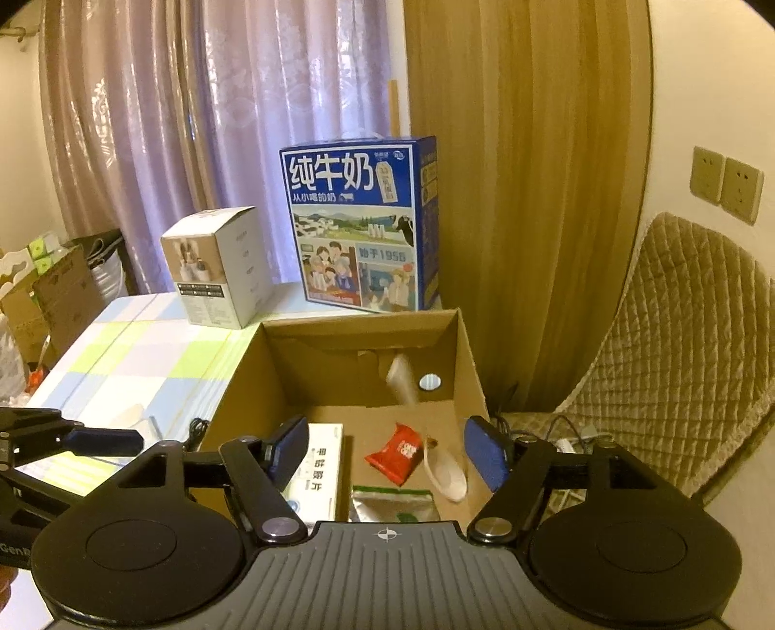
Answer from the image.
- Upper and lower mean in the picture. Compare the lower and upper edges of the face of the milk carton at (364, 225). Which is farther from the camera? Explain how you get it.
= Normal (right, down, forward): x=-0.39, y=0.52, z=-0.76
Result: The lower edge
